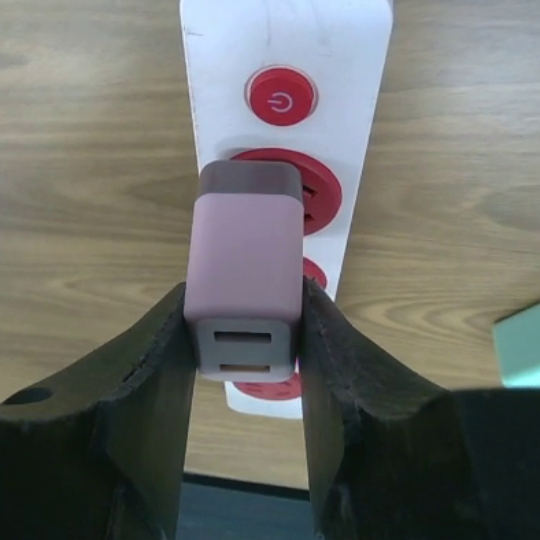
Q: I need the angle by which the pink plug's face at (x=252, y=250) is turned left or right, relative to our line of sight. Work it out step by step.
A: Normal (right, down, forward): [-0.03, -0.42, -0.91]
Result: 4° left.
